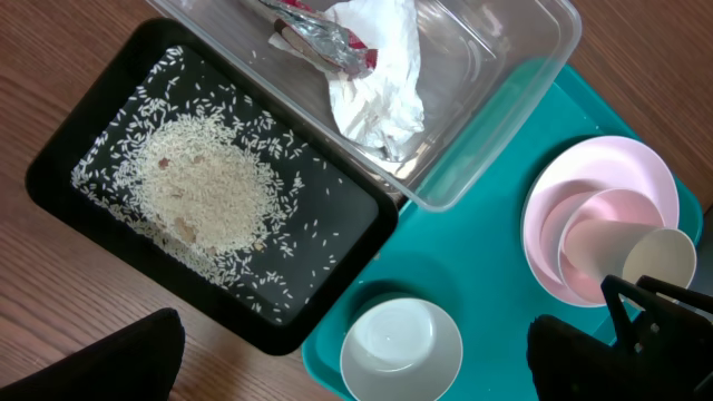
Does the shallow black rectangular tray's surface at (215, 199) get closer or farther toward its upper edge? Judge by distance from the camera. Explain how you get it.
Normal (right, down, forward): (0.15, 0.14, -0.98)
Result: closer
